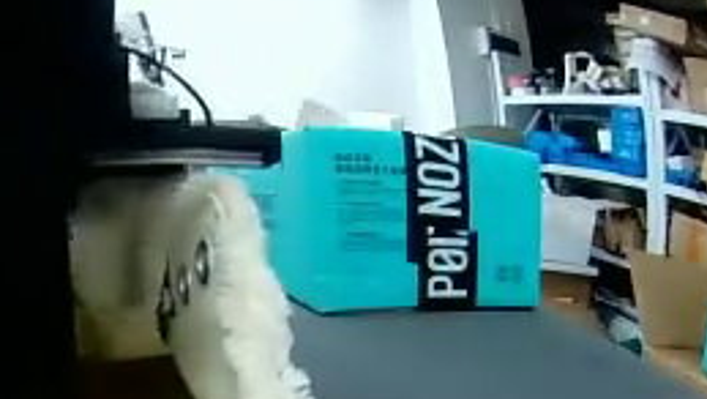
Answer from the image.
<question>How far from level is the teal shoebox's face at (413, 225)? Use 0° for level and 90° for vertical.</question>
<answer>89 degrees.</answer>
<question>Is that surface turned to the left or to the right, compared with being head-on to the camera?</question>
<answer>To the right.</answer>
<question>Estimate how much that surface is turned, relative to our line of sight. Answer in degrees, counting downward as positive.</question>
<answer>6</answer>
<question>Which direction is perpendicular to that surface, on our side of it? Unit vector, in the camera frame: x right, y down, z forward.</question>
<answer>x=0.42, y=0.04, z=-0.90</answer>
